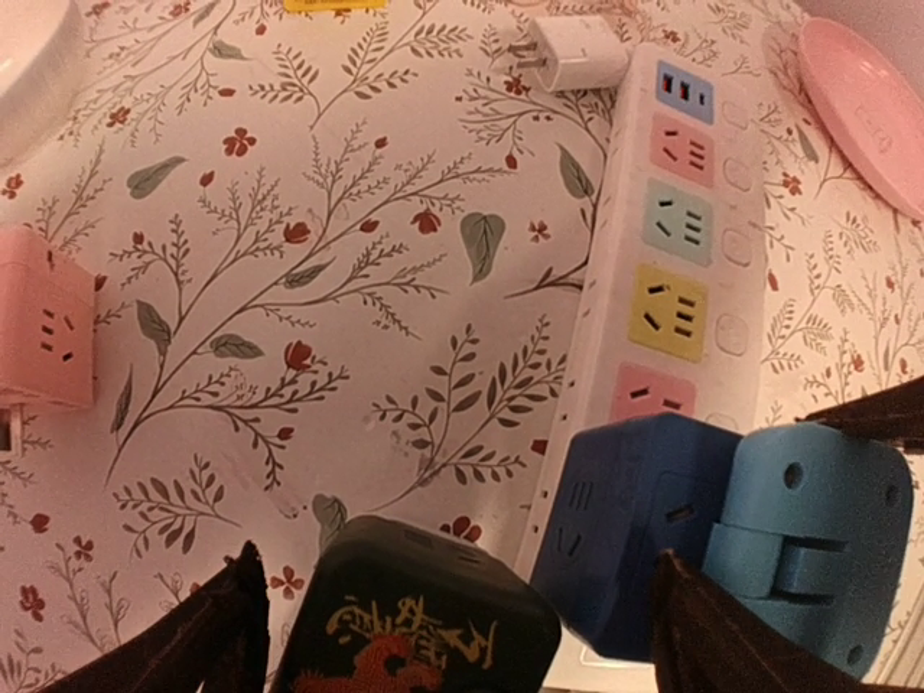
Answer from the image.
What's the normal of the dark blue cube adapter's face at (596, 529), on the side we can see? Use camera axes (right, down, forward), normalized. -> [-0.94, -0.34, -0.10]
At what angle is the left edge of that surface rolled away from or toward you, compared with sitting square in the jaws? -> Away from me by 69 deg
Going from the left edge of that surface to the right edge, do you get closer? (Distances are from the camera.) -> Yes
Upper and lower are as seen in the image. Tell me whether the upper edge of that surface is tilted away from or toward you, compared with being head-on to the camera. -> Away from me
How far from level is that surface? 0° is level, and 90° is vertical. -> 87 deg
